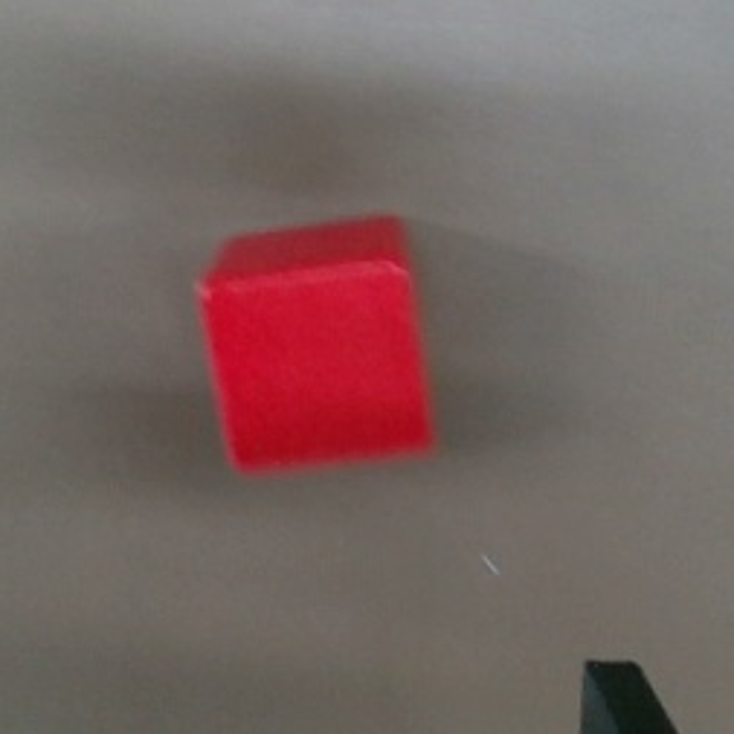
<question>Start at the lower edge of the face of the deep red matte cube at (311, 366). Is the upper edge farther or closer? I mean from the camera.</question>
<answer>closer</answer>
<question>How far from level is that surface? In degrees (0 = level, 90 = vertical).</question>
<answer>1°</answer>
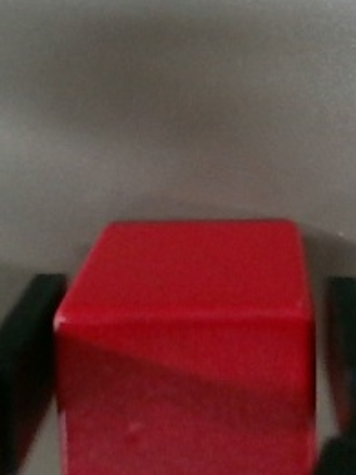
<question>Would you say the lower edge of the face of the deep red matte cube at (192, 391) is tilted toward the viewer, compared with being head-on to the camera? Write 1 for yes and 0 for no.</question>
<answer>0</answer>
